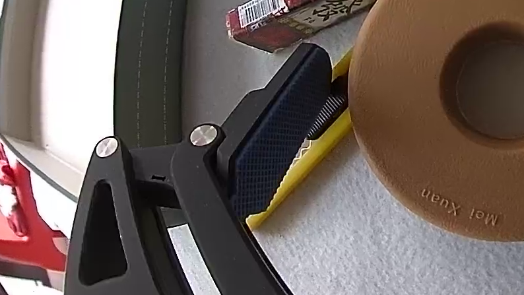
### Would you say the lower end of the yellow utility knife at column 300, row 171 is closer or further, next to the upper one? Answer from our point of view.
Further

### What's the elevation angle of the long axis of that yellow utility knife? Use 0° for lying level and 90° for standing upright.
5°

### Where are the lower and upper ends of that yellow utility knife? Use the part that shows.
column 251, row 230 and column 351, row 111

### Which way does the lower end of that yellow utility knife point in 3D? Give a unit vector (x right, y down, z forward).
(-0.52, 0.65, 0.56)

